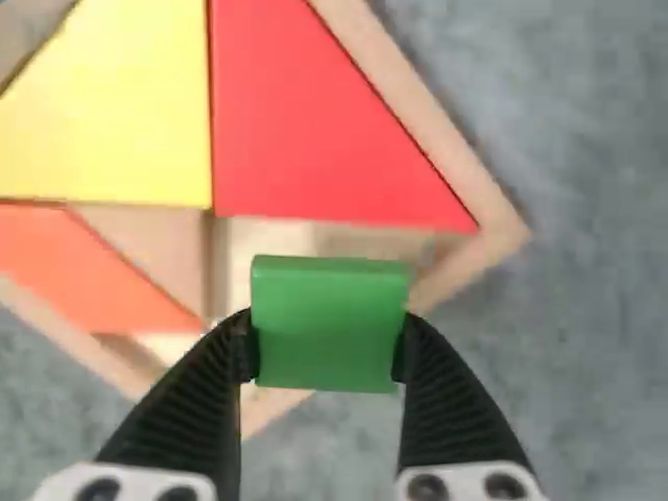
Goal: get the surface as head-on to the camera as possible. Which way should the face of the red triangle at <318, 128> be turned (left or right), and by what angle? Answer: 0°
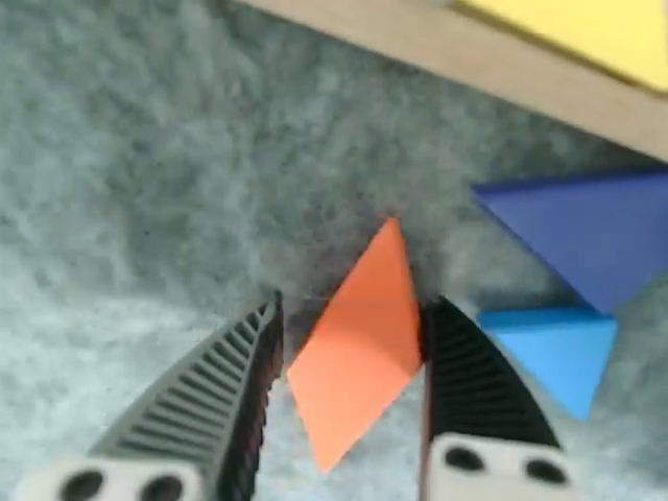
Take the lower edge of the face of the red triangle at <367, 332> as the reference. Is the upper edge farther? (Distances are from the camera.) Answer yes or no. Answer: No
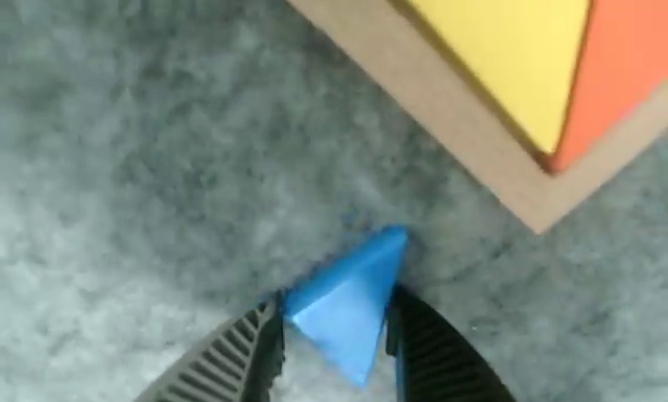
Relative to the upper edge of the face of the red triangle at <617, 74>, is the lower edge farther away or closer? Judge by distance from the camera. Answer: Farther away
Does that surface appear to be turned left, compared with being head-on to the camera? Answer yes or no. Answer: No
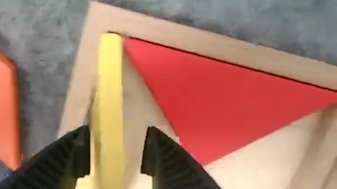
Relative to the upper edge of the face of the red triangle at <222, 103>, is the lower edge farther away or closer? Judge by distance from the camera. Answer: Farther away
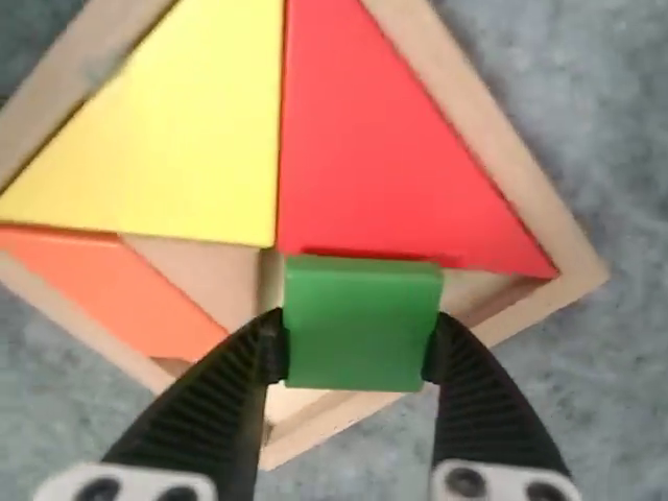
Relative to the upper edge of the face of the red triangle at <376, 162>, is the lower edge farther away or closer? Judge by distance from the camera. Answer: Farther away
